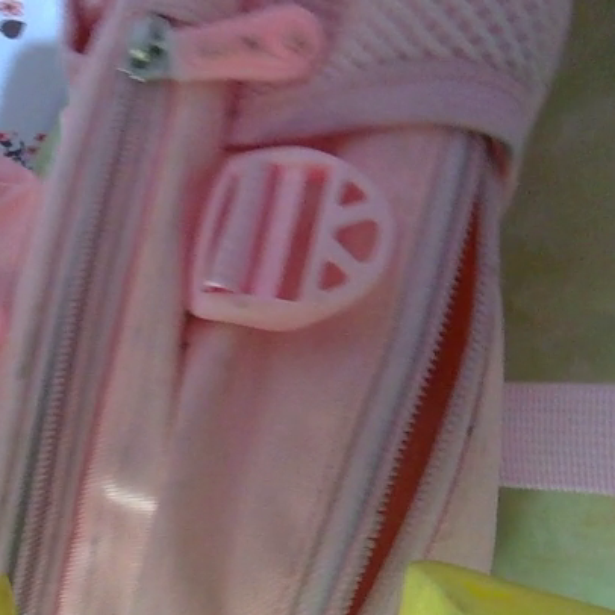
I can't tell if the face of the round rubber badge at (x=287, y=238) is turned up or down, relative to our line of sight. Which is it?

up

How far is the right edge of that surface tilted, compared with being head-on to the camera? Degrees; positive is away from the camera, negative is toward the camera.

-5

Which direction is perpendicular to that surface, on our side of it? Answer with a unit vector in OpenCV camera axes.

[-0.05, -0.17, -0.98]

